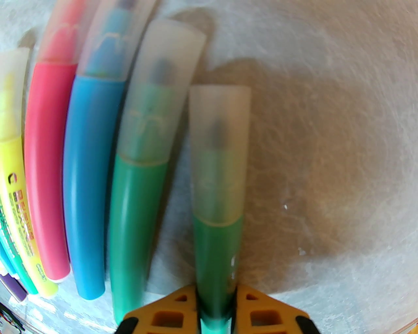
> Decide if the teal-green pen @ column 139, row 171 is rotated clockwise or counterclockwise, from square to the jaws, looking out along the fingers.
CW
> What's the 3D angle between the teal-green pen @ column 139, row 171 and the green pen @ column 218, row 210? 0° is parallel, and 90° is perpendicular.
16°
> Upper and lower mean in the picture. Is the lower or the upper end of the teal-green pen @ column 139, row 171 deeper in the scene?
Lower
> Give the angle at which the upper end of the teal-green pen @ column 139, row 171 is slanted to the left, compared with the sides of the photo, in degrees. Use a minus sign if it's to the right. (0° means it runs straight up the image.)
-10
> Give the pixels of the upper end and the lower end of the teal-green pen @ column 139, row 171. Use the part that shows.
column 181, row 22 and column 126, row 324
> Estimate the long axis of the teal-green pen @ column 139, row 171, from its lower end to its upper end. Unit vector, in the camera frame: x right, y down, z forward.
(0.27, -0.93, -0.26)
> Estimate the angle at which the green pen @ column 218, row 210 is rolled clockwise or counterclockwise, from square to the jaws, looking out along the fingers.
CW by 1°
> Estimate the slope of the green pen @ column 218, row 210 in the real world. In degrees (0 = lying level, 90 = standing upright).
3°
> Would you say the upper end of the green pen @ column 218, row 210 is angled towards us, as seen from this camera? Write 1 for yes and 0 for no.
1
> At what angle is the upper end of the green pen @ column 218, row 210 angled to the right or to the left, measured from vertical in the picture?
Right by 1°
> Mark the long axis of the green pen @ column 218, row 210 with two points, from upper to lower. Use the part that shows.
column 221, row 85 and column 214, row 332
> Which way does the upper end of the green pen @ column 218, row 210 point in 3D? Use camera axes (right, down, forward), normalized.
(0.00, -0.95, -0.31)
